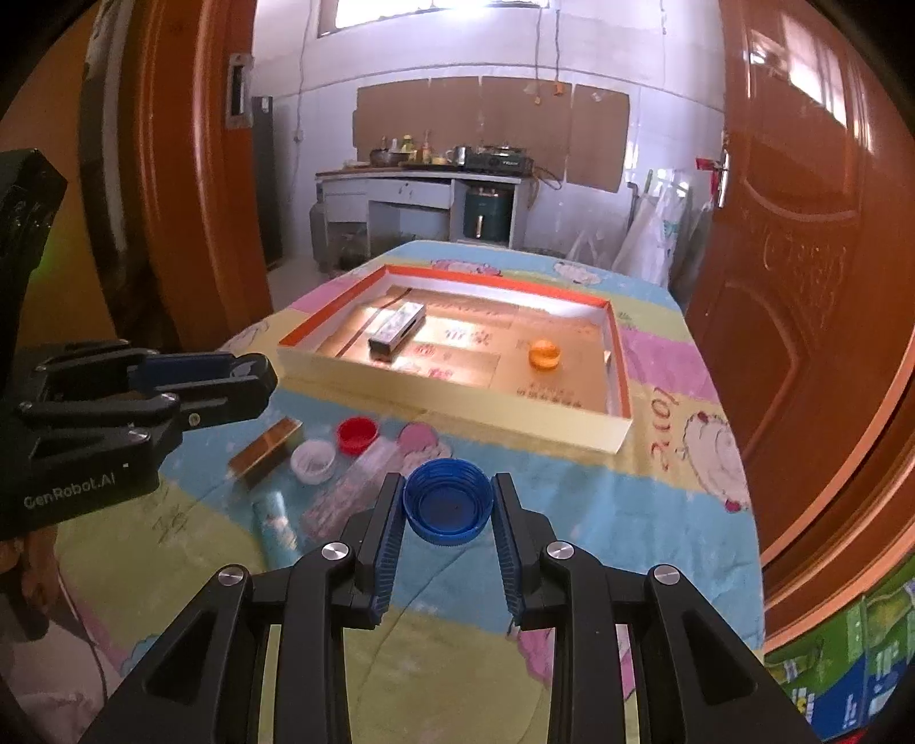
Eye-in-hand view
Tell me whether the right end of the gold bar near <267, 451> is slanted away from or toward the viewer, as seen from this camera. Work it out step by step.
Ends: right <300, 421>; left <236, 481>
Axis, left to right (right, down, forward): (0.47, -0.53, 0.71)
Result: Away
